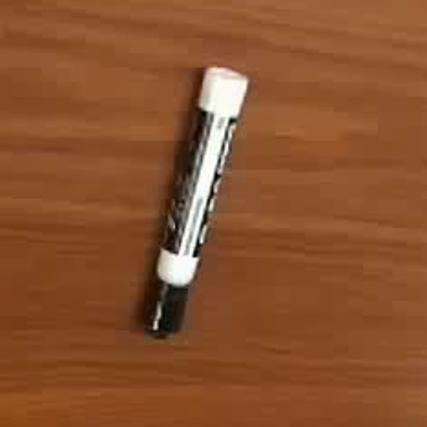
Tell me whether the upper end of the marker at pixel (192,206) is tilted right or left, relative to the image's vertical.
Right.

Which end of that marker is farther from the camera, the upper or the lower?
Lower.

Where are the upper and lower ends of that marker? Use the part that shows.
(228,69) and (158,337)

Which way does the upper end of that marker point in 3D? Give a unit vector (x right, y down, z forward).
(0.25, -0.92, -0.31)

